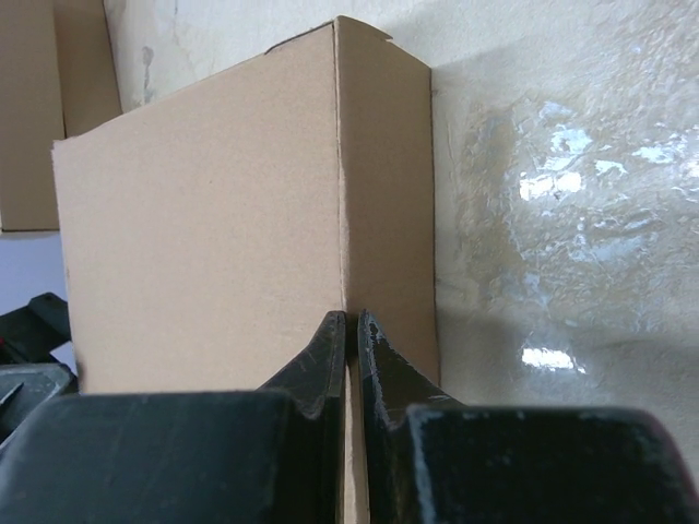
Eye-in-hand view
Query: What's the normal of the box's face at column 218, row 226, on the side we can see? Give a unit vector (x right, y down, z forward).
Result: [-0.62, 0.10, -0.78]
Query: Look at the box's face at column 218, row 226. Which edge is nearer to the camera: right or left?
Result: The right edge.
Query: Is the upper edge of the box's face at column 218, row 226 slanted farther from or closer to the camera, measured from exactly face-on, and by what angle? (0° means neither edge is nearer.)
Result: 5° closer to the camera.
